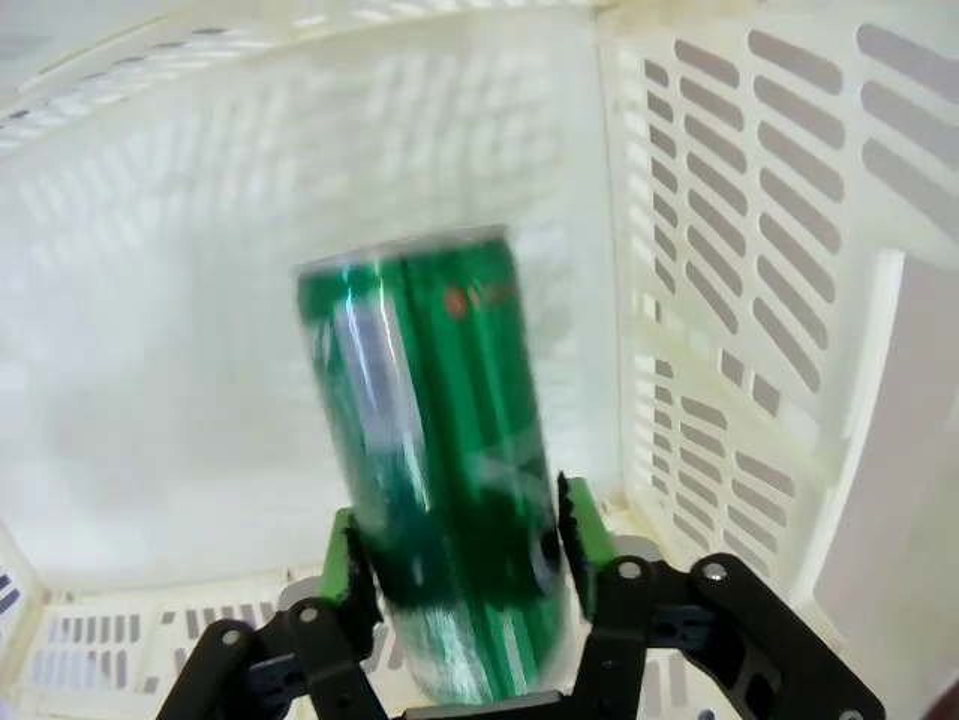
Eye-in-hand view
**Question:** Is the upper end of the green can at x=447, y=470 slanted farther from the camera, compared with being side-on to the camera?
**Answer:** no

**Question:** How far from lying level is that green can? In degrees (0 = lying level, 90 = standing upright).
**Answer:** 13°

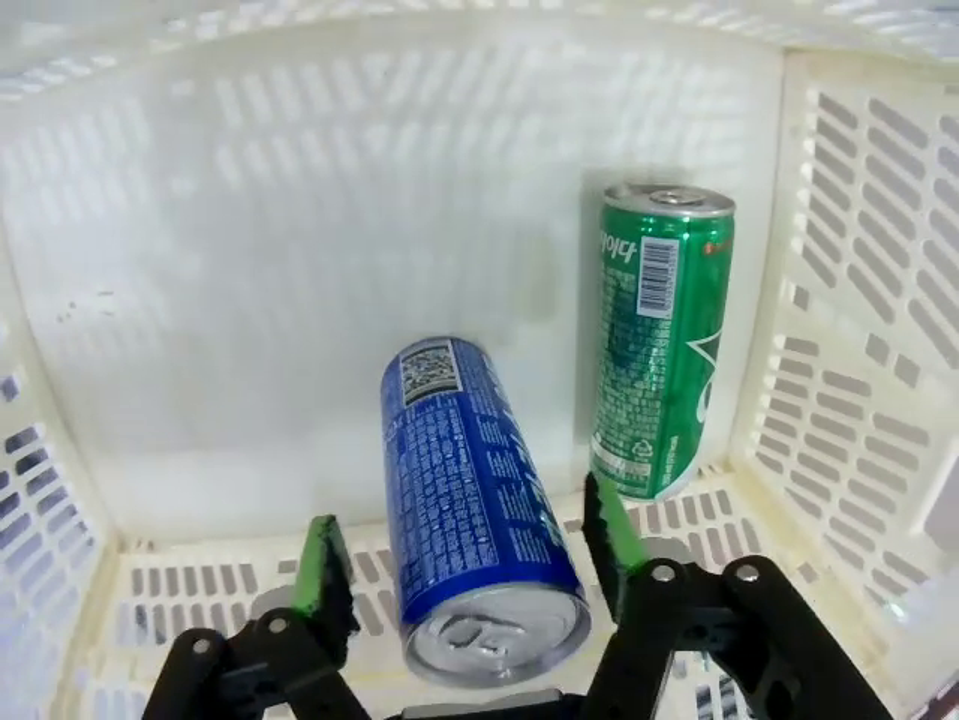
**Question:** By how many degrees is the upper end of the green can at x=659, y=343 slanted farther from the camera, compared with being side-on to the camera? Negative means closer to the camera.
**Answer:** -27

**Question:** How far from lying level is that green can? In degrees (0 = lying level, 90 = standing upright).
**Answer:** 1°

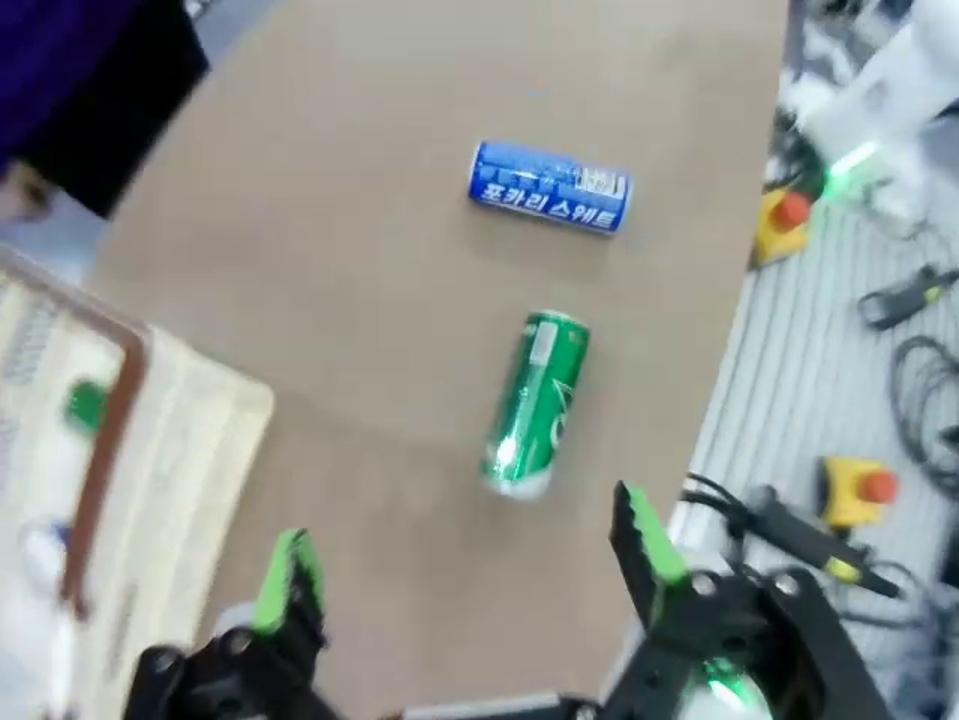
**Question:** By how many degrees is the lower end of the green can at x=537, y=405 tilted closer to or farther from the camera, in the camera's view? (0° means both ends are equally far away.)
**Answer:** 5° closer

